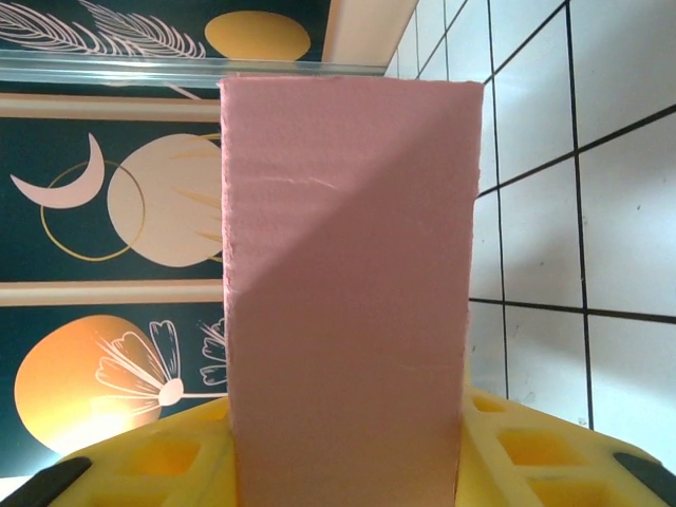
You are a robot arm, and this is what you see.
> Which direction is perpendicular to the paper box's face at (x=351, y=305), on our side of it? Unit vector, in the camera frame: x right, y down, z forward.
x=0.03, y=0.15, z=-0.99
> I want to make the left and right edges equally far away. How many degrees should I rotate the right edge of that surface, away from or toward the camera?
turn it 4 degrees toward the camera
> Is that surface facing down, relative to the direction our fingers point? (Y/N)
N
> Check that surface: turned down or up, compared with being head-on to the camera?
down
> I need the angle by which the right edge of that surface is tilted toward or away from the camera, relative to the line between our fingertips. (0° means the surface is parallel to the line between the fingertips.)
3 degrees away
